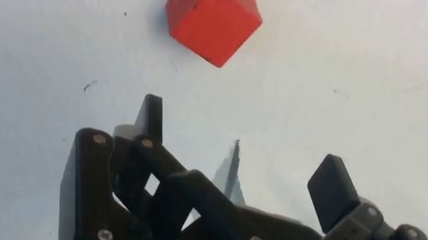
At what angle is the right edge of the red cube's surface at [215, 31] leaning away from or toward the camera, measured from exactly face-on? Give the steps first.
Normal (right, down, forward): [0.06, 0.63, -0.77]
Result: away from the camera by 4°
